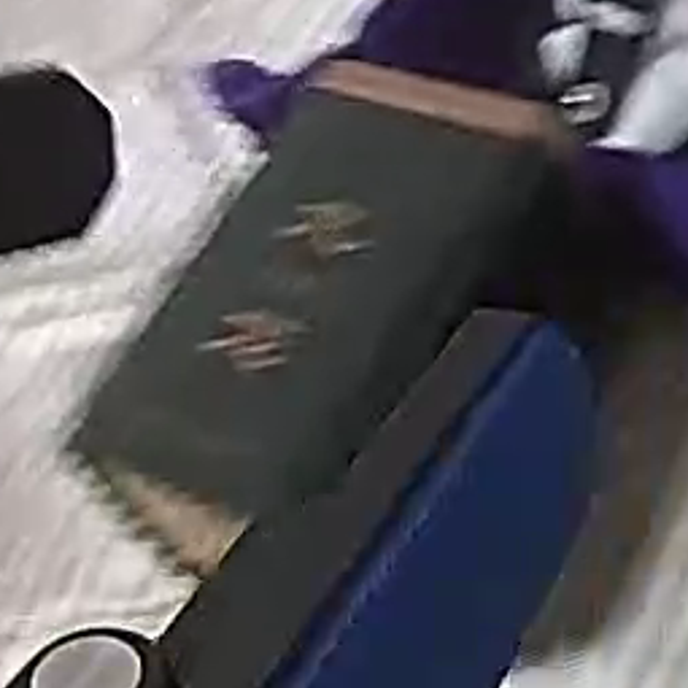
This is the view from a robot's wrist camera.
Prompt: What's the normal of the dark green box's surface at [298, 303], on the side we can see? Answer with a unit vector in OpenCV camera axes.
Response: [-0.40, -0.59, -0.70]

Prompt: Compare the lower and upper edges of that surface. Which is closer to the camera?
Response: The lower edge

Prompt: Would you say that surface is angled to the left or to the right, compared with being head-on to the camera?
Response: To the left

